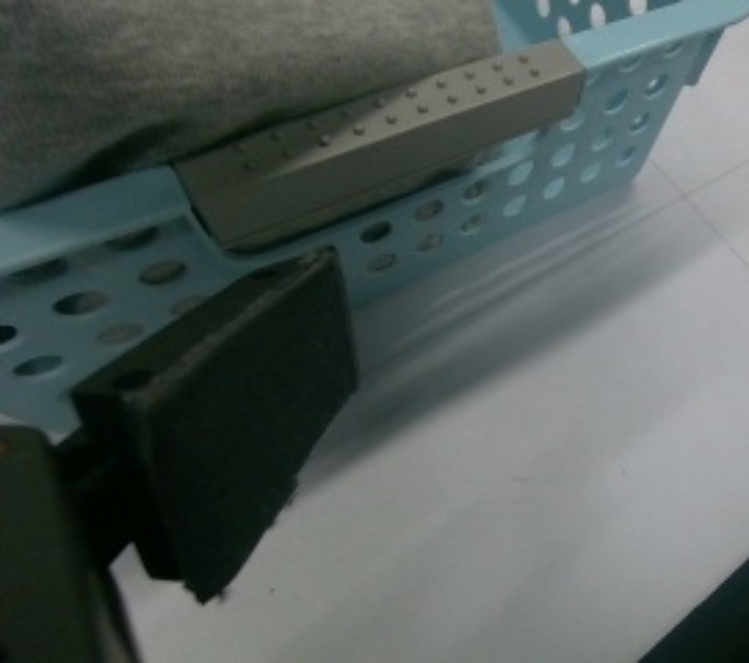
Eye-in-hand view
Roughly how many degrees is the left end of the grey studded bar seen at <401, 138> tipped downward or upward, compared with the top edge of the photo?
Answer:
Down by 22°
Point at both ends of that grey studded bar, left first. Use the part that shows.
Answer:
<201, 218> and <584, 66>
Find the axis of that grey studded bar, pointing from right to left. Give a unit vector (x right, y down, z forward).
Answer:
[-0.88, 0.47, -0.07]
